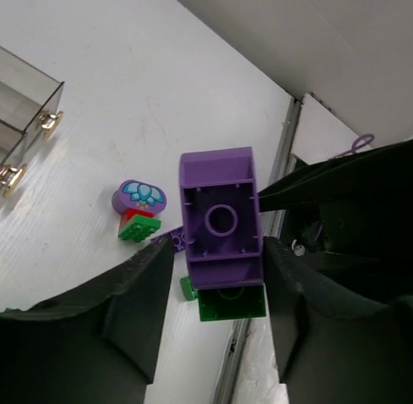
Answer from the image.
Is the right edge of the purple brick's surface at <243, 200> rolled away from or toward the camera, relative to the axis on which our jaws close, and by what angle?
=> 3° toward
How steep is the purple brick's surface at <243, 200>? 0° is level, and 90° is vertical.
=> 42°
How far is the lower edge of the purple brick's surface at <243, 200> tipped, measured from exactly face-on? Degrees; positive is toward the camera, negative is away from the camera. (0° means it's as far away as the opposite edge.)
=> 0
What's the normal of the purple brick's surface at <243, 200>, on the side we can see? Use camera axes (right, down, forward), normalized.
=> x=-0.11, y=0.00, z=-0.99
